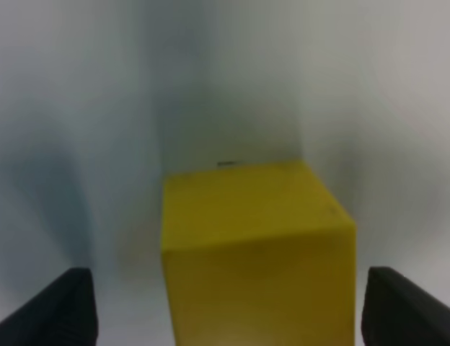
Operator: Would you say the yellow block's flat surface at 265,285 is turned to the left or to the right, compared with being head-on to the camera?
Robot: To the right
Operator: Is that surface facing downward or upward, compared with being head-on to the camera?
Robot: Downward
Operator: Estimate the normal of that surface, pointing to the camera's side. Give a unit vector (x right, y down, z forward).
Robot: x=0.09, y=0.33, z=-0.94
